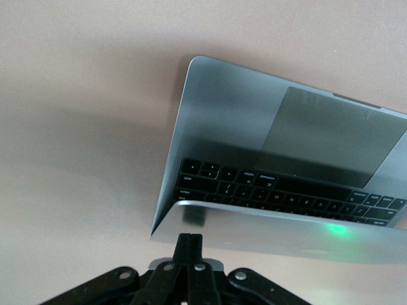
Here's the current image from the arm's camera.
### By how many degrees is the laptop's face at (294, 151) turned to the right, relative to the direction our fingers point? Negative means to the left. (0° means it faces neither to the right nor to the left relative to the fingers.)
5

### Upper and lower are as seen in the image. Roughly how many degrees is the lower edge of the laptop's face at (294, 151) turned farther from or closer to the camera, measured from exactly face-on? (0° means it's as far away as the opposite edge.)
farther by 33°

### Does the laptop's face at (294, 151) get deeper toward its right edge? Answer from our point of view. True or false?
true

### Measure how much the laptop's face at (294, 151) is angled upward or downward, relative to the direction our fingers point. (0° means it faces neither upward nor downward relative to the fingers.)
down by 26°

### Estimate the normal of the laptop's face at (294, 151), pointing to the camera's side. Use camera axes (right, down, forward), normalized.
[0.08, 0.50, -0.86]

